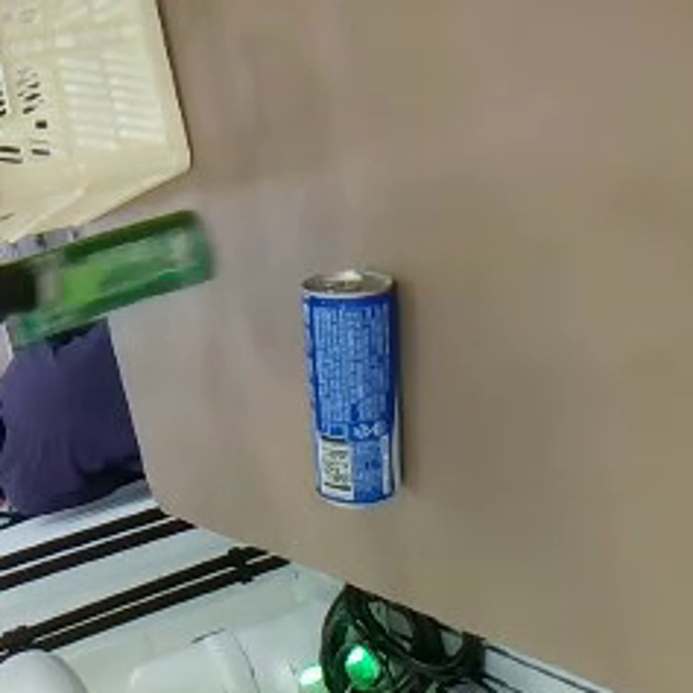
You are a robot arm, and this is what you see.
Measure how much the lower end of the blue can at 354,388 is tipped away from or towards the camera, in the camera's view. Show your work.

Ends: lower 359,505; upper 348,270
Axis, upper to lower (right, down, forward): (0.05, 0.95, 0.31)
Result: Away by 21 degrees.

